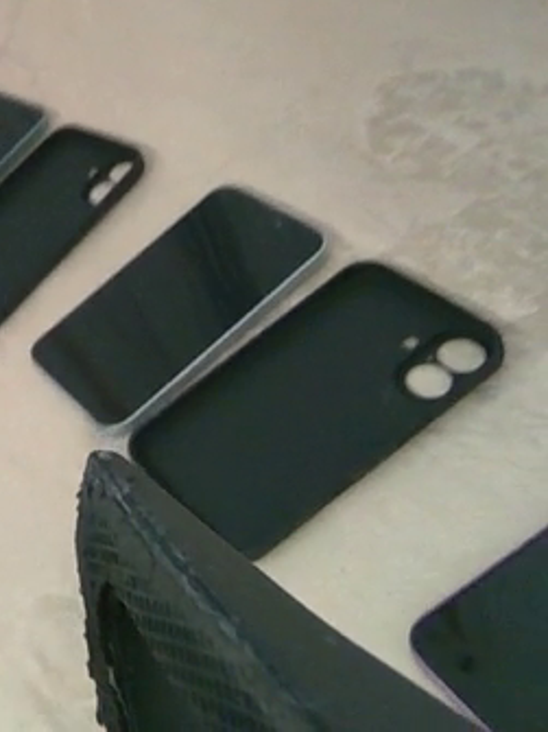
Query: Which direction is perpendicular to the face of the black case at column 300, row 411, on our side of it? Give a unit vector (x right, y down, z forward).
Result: x=-0.11, y=-0.51, z=-0.85
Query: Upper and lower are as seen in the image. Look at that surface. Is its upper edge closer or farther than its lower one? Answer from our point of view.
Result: Farther.
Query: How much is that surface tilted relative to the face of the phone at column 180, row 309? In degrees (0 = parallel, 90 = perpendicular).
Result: 1 deg.
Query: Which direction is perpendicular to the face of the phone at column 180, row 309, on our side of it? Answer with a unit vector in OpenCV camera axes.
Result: x=-0.13, y=-0.52, z=-0.85
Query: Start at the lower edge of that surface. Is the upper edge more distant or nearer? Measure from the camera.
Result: More distant.
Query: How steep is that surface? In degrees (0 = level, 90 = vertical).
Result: 1 deg.
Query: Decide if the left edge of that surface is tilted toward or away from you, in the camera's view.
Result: Away from me.
